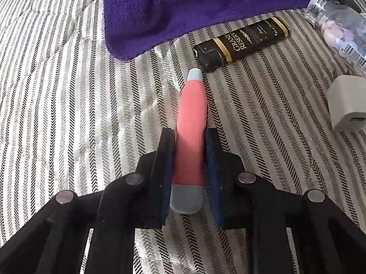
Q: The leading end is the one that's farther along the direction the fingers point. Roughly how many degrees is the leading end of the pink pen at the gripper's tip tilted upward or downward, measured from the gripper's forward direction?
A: up by 37°
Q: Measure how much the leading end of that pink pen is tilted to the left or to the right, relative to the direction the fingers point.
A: right by 4°
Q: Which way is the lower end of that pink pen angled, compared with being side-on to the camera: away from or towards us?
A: towards
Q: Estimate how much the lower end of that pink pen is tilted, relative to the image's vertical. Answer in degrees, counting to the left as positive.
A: 4
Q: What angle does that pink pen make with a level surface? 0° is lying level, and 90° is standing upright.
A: 5°
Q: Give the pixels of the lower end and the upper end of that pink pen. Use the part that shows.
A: (185,213) and (194,68)
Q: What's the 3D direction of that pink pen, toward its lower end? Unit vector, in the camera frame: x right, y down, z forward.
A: x=-0.07, y=0.92, z=-0.39
